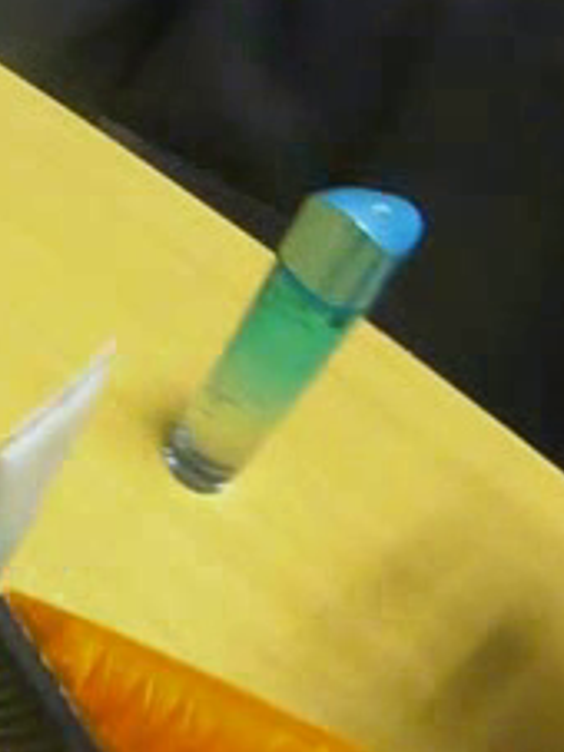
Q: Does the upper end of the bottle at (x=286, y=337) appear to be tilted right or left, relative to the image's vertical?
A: Right.
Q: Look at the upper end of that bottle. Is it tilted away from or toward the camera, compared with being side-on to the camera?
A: Toward.
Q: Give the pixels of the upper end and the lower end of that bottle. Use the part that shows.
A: (x=384, y=189) and (x=179, y=480)
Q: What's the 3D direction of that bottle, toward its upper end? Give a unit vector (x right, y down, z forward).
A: [0.49, -0.73, -0.47]
